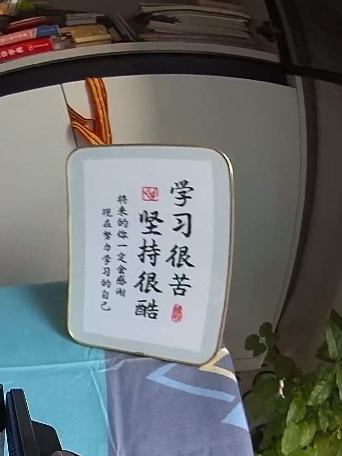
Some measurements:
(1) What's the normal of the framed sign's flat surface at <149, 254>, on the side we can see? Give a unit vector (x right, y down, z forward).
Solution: [-0.06, 0.00, -1.00]
